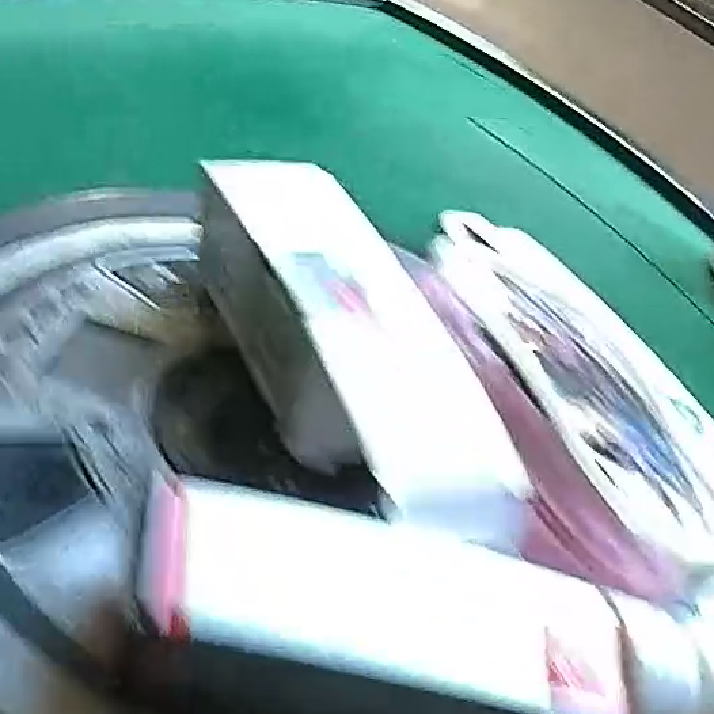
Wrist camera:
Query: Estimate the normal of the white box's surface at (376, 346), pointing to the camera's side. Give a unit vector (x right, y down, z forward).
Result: [0.28, -0.74, -0.61]
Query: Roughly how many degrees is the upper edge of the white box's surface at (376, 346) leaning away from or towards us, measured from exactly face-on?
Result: 51° away.
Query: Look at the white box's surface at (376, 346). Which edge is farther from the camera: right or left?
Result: Right.
